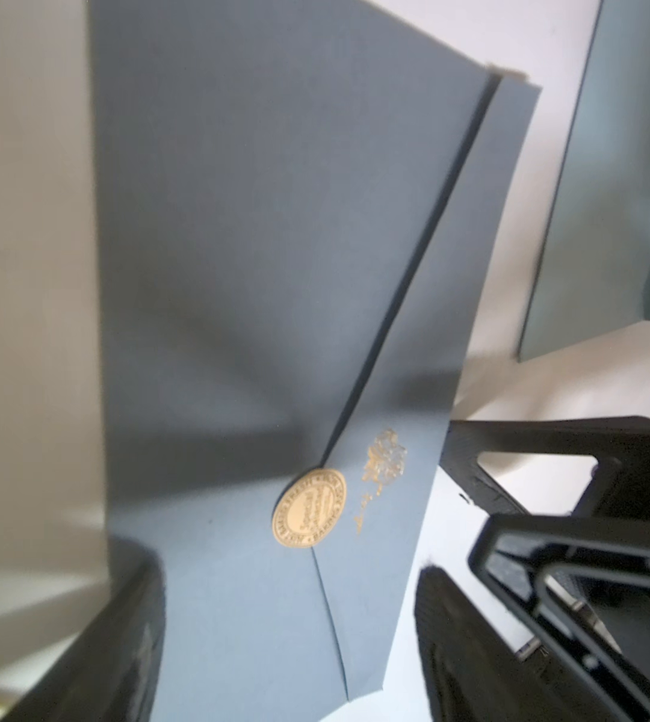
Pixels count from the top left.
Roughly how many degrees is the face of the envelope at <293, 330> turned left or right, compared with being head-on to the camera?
33 degrees right.

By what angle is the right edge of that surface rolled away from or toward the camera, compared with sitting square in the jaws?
31 degrees away.

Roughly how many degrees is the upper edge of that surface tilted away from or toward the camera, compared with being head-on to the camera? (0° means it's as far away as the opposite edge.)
22 degrees toward.

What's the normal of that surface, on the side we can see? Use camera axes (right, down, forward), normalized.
[0.57, 0.38, -0.73]

